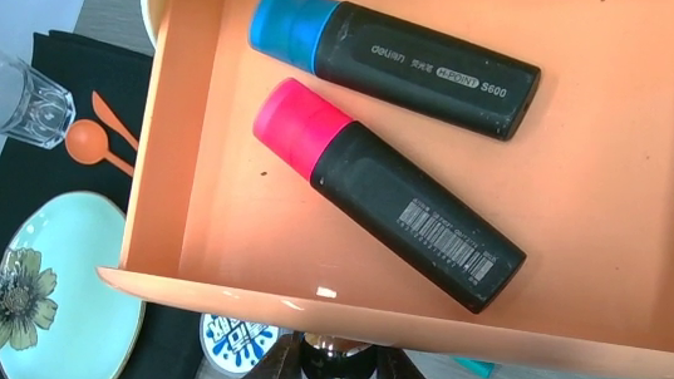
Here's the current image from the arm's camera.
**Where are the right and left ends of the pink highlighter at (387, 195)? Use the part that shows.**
(502, 288) and (267, 99)

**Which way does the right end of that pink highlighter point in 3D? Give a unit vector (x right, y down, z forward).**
x=0.71, y=0.58, z=-0.41

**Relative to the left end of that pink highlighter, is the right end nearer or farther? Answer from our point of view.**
Nearer.

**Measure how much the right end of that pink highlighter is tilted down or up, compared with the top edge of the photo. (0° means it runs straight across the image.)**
Down by 39°.

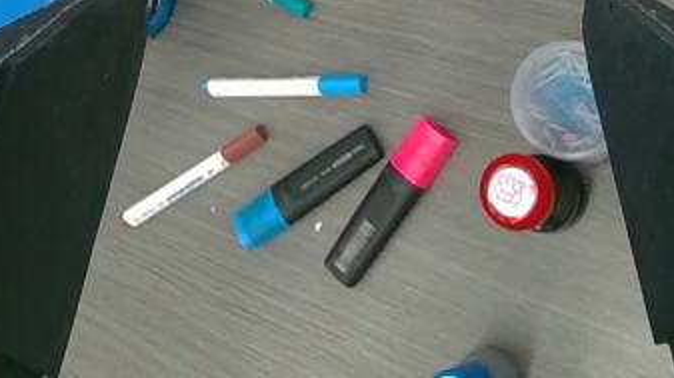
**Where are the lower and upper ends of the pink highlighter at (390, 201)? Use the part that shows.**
(334, 278) and (441, 128)

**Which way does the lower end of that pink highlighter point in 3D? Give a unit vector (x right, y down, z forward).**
x=-0.57, y=0.76, z=0.33

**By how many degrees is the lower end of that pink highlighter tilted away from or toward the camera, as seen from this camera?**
Away by 18°.

